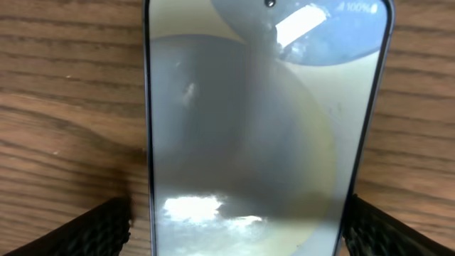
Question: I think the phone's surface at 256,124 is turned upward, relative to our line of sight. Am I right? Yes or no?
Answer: No.

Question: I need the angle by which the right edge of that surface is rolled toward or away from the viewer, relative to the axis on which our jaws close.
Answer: 0 degrees.

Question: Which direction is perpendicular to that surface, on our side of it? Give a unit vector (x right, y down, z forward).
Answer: (-0.01, 0.28, -0.96)

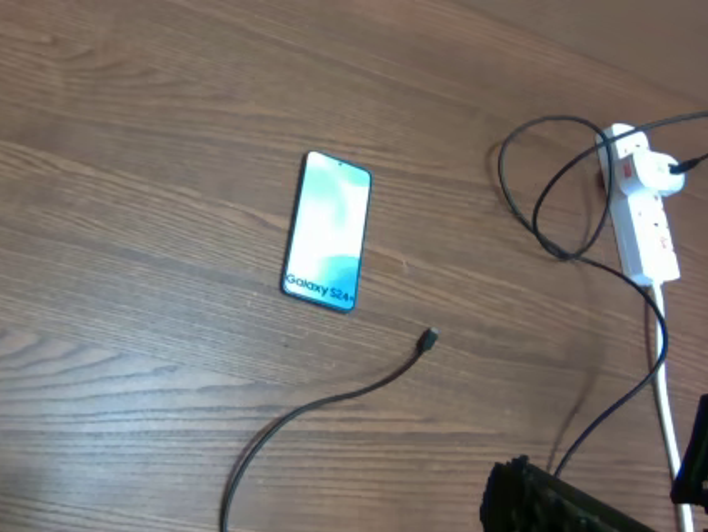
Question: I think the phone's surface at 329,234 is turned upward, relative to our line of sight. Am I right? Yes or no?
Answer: Yes.

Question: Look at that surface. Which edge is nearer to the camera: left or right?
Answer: Left.

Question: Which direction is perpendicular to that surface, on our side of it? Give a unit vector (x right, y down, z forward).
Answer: (0.51, -0.31, -0.80)

